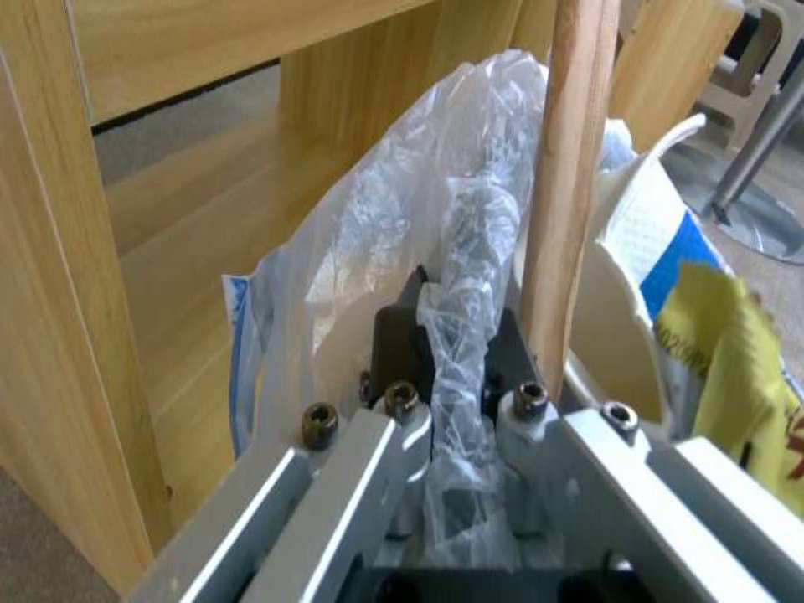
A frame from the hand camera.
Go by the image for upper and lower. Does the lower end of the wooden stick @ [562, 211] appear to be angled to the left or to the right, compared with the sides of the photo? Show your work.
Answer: Ends: lower [536, 394]; upper [592, 0]
Result: Left.
